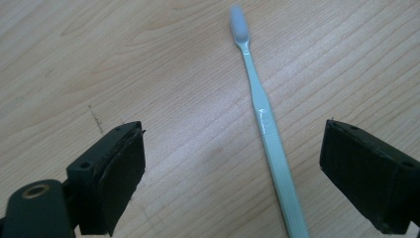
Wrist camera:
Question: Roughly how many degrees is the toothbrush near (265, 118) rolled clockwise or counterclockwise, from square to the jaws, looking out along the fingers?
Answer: 15 deg counterclockwise

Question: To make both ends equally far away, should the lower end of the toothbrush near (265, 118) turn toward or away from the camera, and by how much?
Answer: turn it 9 deg away from the camera

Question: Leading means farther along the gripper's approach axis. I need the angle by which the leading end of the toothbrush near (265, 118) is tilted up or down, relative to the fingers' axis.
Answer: 62 deg up

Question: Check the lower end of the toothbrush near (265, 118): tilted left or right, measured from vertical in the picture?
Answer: right

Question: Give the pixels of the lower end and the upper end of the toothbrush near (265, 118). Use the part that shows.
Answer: (300, 237) and (231, 6)

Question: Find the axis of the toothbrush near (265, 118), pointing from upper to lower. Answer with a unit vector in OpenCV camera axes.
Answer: x=0.24, y=0.95, z=-0.18

